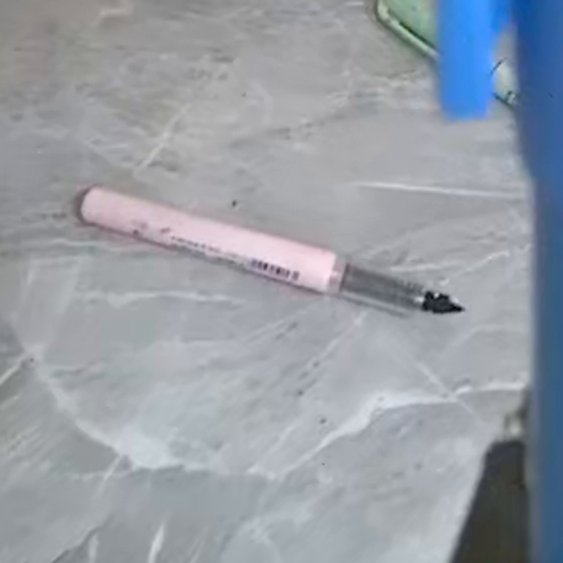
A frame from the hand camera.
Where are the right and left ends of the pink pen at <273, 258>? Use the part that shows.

<462, 310> and <75, 202>

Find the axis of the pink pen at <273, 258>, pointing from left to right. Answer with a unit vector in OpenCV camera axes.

[0.96, 0.28, -0.02]

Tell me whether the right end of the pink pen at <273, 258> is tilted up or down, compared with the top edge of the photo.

down

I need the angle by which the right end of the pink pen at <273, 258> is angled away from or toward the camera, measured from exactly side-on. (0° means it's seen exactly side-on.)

2° toward the camera

